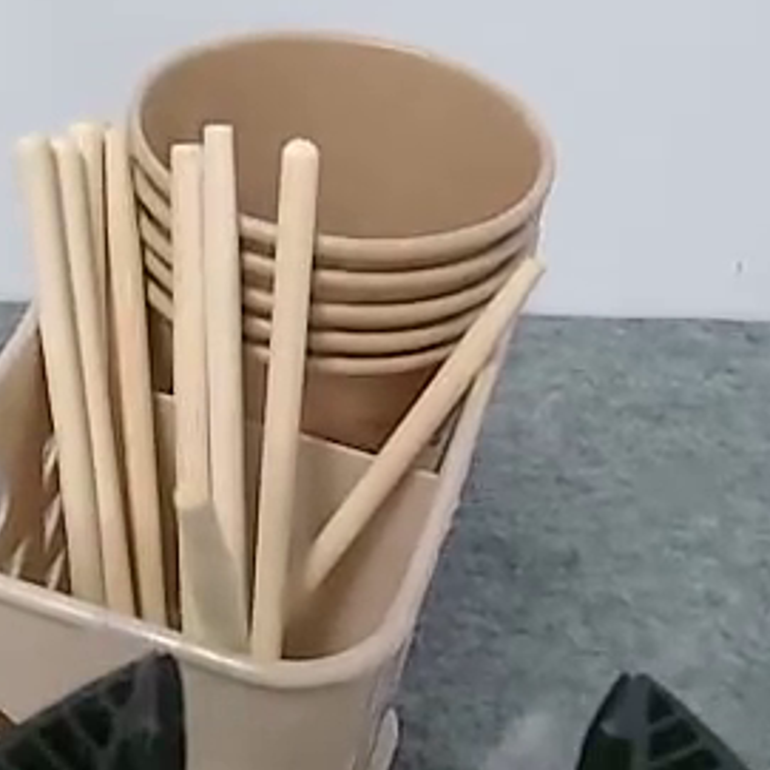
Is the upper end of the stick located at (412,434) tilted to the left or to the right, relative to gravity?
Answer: right
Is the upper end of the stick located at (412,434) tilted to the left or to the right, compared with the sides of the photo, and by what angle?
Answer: right by 36°
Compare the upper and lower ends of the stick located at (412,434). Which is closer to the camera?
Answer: upper
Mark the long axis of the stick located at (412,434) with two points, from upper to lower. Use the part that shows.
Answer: (538,262) and (290,601)
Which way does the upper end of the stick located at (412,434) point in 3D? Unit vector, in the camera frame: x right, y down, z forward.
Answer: (0.56, -0.80, -0.23)
